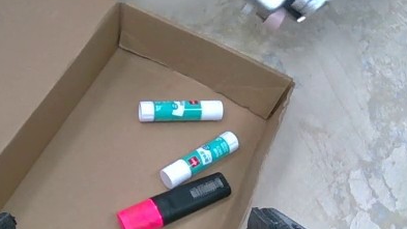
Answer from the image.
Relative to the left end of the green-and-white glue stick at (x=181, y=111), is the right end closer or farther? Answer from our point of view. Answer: Farther.
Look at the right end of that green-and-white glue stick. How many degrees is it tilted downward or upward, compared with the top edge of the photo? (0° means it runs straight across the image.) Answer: 1 deg up.
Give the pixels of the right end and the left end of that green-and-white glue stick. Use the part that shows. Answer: (x=223, y=110) and (x=139, y=112)
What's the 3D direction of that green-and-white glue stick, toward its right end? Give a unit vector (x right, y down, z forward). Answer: x=0.96, y=-0.02, z=0.28
